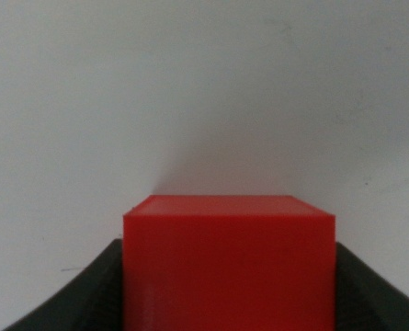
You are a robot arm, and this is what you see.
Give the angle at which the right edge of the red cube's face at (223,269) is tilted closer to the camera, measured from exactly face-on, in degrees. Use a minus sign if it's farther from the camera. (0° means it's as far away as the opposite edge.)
-5
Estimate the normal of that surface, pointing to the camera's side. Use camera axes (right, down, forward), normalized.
[0.04, -0.01, -1.00]
